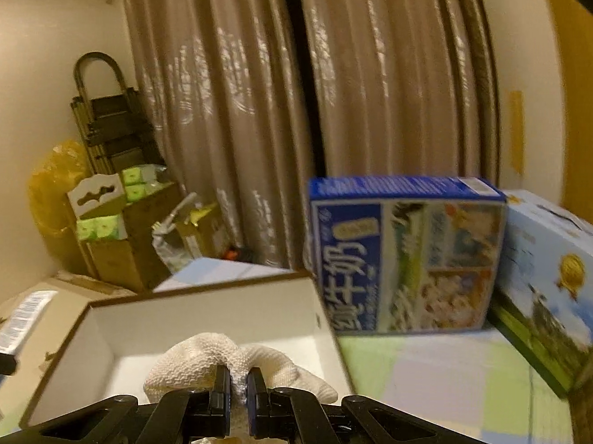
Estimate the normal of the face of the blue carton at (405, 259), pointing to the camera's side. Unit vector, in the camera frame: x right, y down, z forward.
(-0.07, 0.36, -0.93)
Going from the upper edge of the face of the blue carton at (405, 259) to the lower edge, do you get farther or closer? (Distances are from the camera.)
farther
